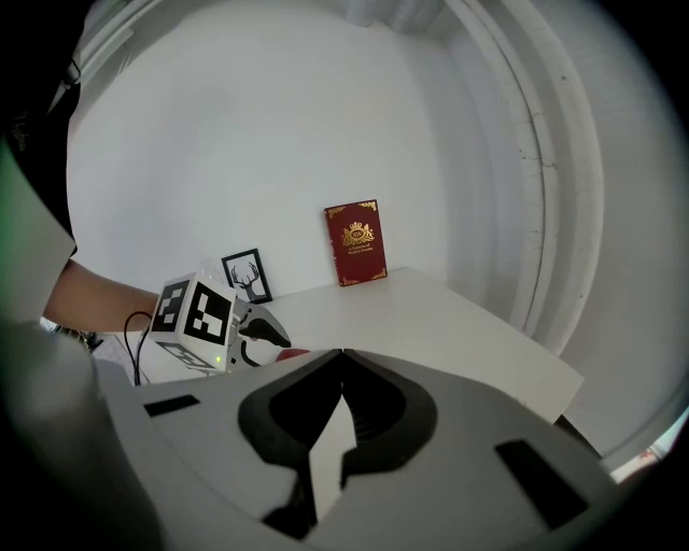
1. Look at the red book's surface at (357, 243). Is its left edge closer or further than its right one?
closer
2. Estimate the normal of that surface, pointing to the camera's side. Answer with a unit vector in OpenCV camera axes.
x=0.08, y=0.28, z=-0.96
